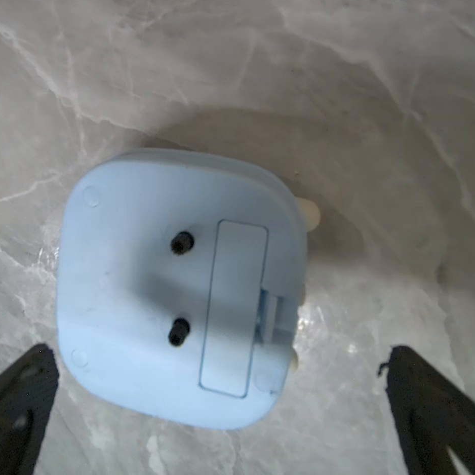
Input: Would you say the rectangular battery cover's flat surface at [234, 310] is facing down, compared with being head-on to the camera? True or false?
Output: True.
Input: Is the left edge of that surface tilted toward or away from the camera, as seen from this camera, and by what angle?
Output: 4° away from the camera.
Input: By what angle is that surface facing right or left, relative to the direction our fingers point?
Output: 7° left.
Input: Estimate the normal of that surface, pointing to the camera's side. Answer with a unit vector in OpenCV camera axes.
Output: (-0.06, 0.24, -0.97)
